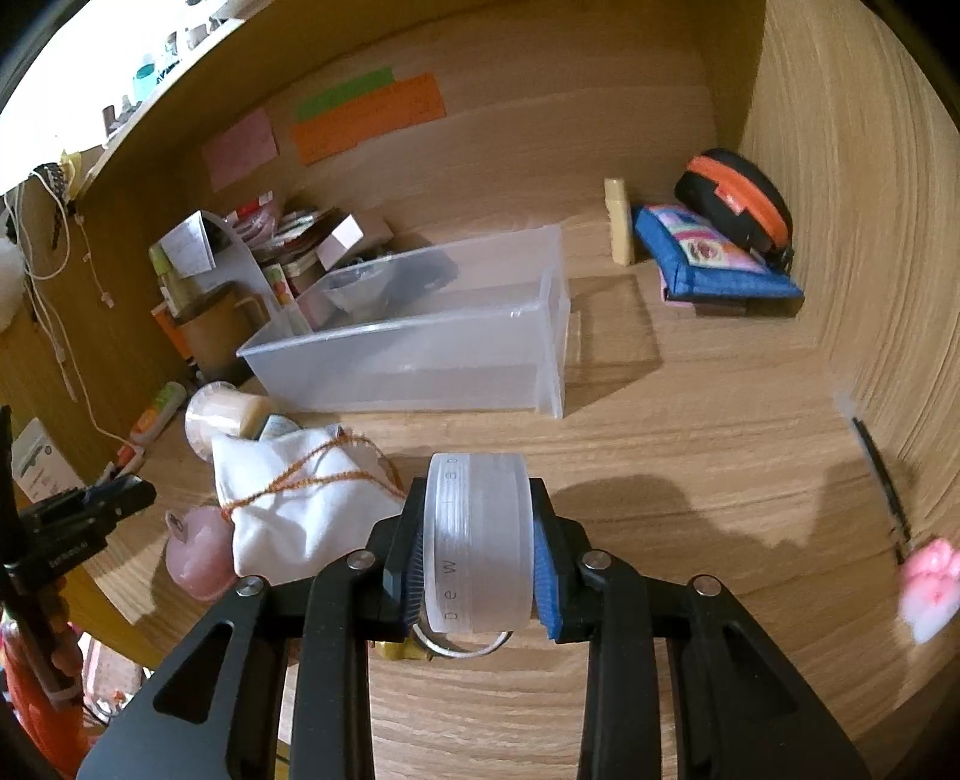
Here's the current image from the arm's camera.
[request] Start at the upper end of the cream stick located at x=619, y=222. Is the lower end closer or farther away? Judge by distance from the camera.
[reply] farther away
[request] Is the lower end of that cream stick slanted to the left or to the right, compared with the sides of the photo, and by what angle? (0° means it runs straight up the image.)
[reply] right by 7°
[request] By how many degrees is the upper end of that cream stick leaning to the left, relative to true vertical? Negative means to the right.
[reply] 1
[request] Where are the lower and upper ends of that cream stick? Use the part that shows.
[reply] x=624, y=267 and x=613, y=177
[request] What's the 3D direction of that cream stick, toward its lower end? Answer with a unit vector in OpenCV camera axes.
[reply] [0.25, 0.75, 0.62]
